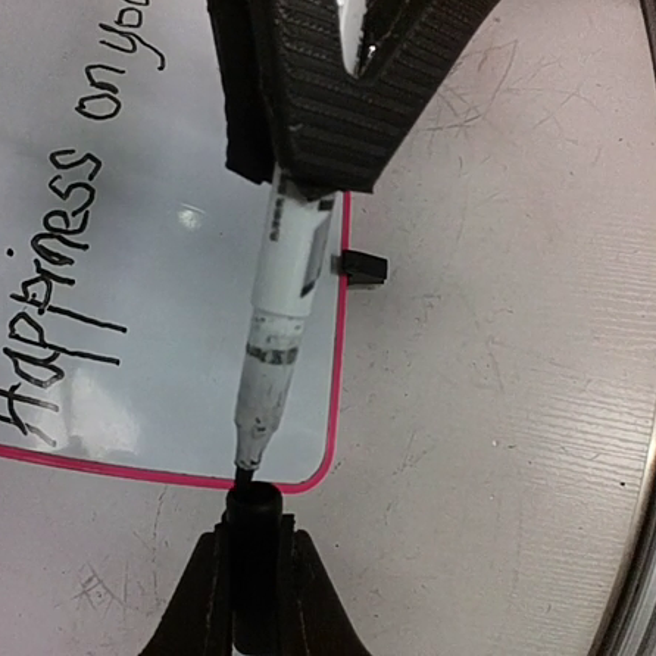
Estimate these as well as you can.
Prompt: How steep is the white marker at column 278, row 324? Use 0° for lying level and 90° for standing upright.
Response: 28°

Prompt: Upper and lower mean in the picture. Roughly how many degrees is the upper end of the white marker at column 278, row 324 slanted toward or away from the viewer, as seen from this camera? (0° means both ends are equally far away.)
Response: 21° toward

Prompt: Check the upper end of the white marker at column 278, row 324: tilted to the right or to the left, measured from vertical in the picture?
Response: right

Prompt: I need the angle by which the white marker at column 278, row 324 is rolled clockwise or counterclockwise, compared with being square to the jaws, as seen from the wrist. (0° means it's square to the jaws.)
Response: 11° CW

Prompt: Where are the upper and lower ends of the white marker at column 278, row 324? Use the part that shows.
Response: column 308, row 174 and column 246, row 473

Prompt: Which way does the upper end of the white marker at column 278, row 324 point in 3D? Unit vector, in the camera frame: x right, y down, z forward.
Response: x=0.22, y=-0.92, z=-0.31

